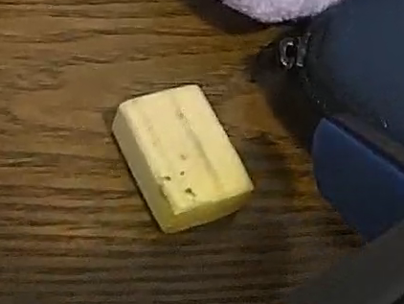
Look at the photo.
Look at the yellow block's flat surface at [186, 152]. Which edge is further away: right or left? right
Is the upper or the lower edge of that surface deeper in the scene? upper
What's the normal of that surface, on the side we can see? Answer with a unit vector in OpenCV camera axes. [0.24, -0.53, -0.81]
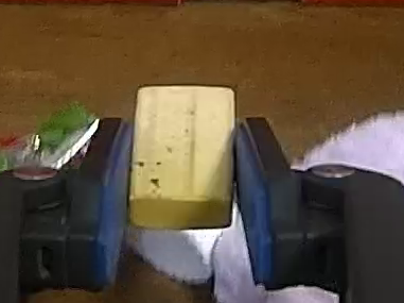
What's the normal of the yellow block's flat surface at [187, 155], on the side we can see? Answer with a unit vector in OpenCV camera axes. [0.01, -0.65, -0.76]
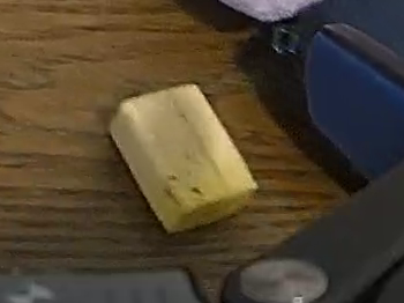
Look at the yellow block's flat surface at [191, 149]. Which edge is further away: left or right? right
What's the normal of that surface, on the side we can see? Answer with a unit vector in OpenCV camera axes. [0.32, -0.53, -0.78]
